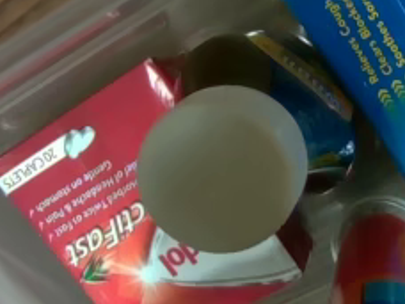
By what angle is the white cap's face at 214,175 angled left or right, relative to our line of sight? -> 14° left
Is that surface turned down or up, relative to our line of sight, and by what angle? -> 19° down
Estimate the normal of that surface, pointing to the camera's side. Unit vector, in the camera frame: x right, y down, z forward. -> x=-0.25, y=0.28, z=-0.93
